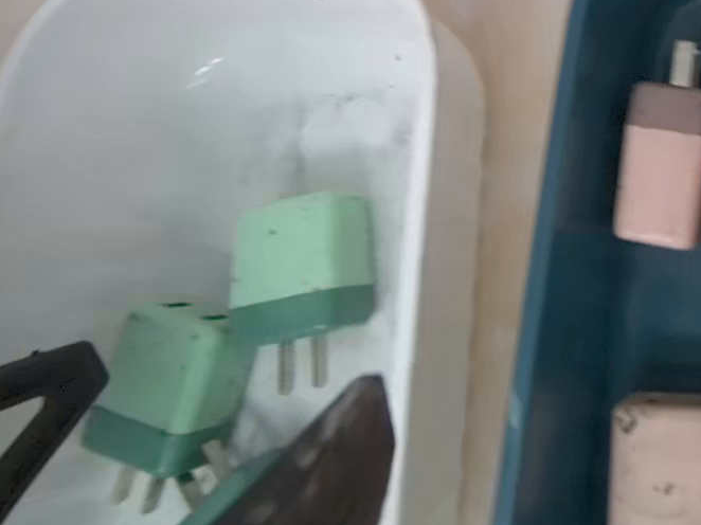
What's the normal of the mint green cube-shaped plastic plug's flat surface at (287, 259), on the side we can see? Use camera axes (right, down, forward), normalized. (-0.51, -0.18, -0.84)
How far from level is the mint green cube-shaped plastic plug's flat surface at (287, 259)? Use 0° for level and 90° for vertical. 9 deg.
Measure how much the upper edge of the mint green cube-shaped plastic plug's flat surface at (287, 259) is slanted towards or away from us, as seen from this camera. Away from us by 13 deg.
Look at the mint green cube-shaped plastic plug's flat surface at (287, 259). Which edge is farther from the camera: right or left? The left edge.
